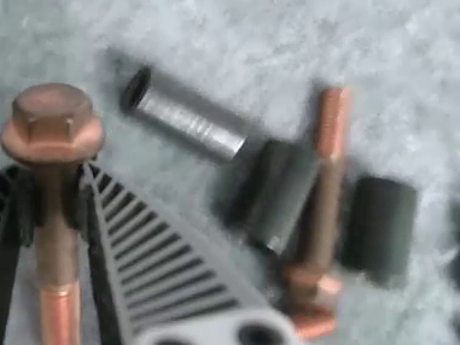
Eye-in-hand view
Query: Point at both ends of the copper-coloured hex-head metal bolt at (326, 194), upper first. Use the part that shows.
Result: (341, 86) and (311, 306)
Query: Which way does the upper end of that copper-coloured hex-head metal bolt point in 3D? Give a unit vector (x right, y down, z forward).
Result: x=0.21, y=-0.89, z=0.41
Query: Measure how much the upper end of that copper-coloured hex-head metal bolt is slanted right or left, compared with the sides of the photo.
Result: 8 deg right
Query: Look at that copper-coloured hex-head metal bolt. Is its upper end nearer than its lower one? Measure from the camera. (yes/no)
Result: no
